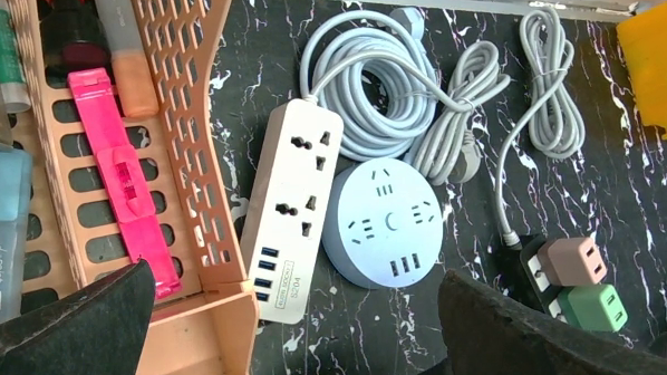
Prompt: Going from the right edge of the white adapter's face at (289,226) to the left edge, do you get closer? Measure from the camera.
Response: yes

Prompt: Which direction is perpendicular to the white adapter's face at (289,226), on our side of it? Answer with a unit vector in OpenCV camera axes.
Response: (0.48, -0.08, -0.87)

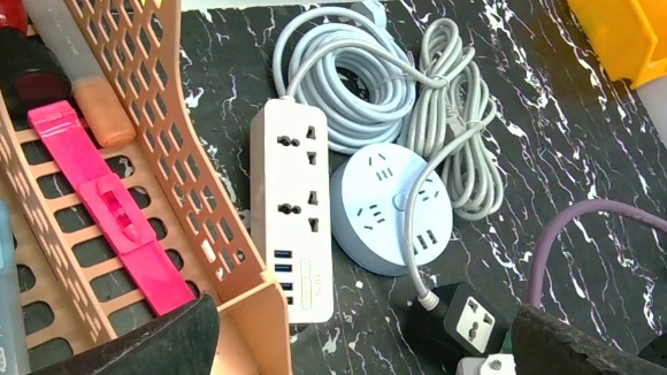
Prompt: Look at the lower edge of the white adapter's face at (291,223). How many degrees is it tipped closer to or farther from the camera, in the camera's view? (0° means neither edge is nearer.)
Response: 14 degrees closer

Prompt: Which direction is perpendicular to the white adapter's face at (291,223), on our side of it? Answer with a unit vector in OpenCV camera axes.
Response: (0.45, -0.28, -0.85)

